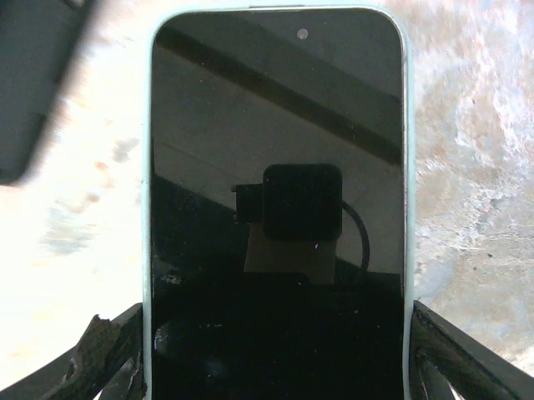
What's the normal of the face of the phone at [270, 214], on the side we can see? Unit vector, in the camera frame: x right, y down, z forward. (-0.05, -0.05, -1.00)
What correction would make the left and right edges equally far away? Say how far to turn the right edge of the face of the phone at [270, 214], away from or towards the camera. turn it away from the camera by 2 deg
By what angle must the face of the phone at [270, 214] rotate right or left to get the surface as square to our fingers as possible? turn it right by 2 deg
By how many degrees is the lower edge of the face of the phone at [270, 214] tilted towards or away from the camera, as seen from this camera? towards the camera by 1 deg
